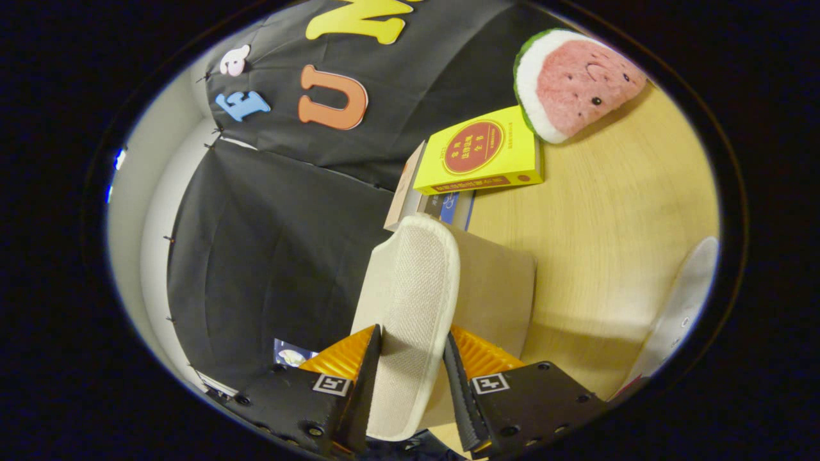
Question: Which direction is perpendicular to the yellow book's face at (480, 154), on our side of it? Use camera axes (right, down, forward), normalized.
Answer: (-0.76, -0.25, -0.60)

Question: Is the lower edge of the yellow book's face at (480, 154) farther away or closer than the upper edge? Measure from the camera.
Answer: Closer

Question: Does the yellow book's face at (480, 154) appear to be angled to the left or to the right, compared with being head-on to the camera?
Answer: Left

